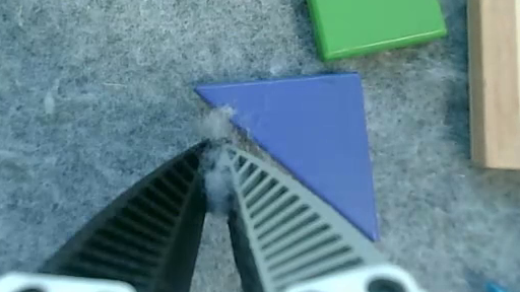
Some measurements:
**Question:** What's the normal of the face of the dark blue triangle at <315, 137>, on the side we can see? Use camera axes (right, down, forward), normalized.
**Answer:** (-0.01, 0.01, -1.00)

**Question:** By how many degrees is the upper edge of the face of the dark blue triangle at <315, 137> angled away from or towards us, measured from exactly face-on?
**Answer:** 1° away from us

